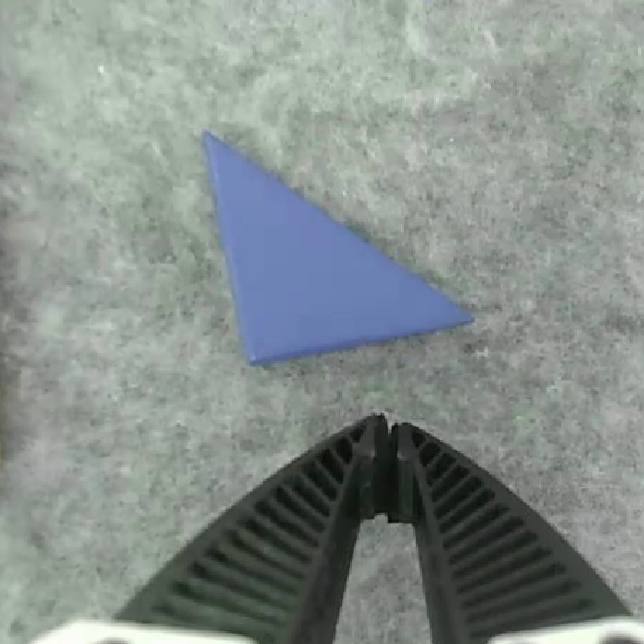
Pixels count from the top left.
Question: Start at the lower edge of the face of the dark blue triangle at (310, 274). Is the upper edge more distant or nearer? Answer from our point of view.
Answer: More distant

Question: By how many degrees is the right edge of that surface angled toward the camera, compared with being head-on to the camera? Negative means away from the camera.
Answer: 0

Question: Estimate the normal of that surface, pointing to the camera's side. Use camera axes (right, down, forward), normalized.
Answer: x=0.01, y=-0.09, z=-1.00

